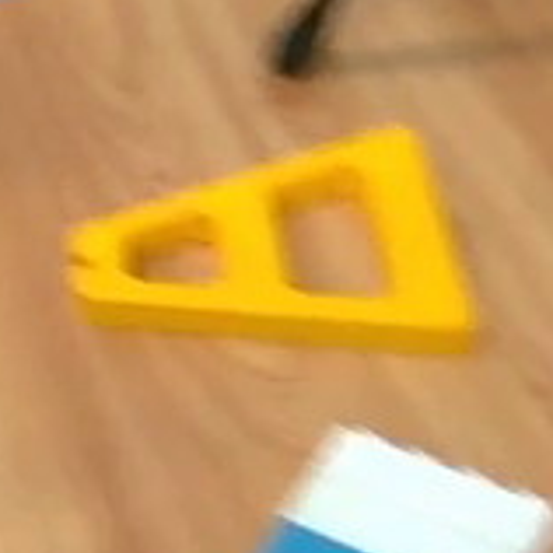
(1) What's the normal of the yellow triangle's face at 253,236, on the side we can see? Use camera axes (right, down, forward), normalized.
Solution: x=0.04, y=-0.66, z=-0.75
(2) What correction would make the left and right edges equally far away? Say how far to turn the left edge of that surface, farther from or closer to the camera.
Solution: turn it farther from the camera by 2°
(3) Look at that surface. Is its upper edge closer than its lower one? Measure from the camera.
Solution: no
